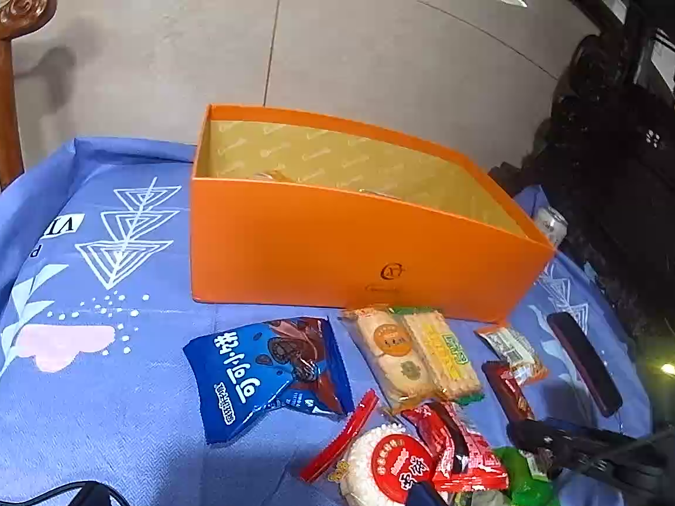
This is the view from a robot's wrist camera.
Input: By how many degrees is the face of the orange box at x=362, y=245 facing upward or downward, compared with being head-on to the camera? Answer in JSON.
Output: {"direction": "down", "degrees": 39}
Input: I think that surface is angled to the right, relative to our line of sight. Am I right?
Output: Yes
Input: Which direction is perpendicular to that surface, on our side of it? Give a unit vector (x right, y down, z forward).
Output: x=0.20, y=0.62, z=-0.76
